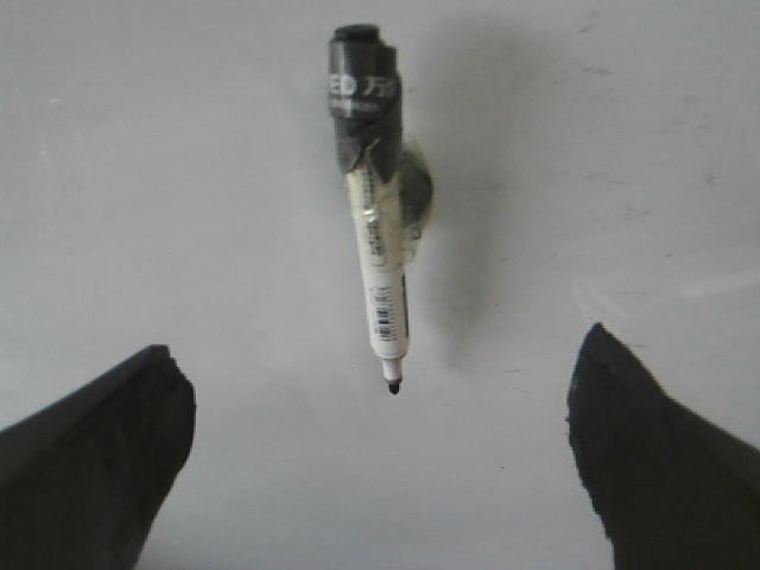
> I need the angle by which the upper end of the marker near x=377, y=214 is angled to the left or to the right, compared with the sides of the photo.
to the left by 5°
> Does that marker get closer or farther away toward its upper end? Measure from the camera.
closer
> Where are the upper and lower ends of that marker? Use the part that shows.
x=360, y=24 and x=394, y=393
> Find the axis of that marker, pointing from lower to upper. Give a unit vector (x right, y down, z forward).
[-0.08, -0.81, -0.58]
